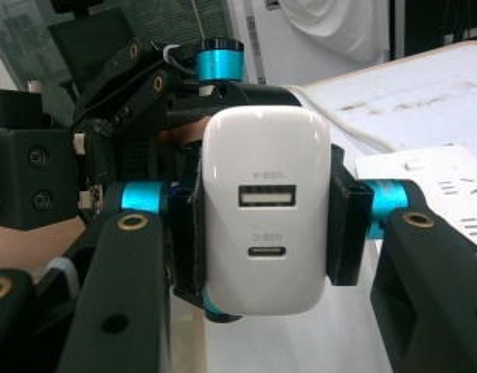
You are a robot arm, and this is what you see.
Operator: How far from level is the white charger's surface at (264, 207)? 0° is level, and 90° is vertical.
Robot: 64°
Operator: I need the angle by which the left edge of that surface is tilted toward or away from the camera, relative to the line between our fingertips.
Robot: 0°
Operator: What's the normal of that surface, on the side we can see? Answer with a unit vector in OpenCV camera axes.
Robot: [0.04, 0.06, -1.00]
